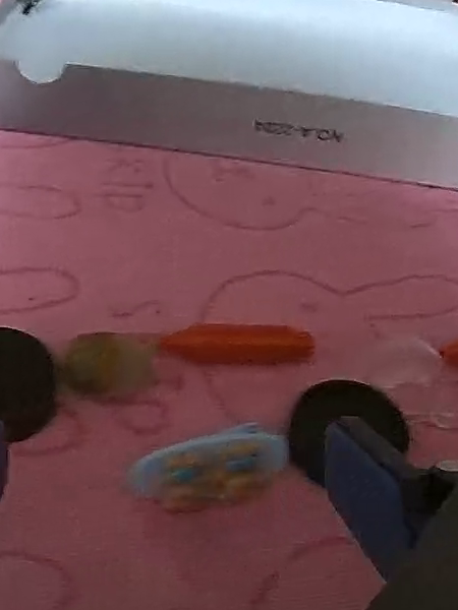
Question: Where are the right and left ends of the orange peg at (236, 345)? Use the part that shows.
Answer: (314, 345) and (159, 343)

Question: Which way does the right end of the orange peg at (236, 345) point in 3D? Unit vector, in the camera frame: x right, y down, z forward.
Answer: [0.98, 0.02, 0.21]

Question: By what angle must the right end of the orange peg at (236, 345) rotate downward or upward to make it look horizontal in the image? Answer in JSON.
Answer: {"turn": "up", "degrees": 1}

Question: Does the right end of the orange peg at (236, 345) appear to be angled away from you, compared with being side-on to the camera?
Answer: yes

